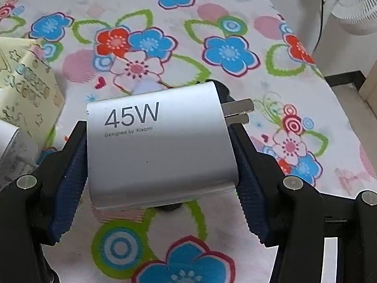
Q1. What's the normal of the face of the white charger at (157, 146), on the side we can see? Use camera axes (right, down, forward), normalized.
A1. x=-0.02, y=-0.39, z=-0.92

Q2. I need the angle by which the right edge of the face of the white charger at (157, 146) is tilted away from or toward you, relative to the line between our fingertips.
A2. 6° toward me.

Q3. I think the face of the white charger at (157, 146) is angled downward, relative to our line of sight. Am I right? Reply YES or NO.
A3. NO

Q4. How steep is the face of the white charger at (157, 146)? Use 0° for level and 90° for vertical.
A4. 8°.

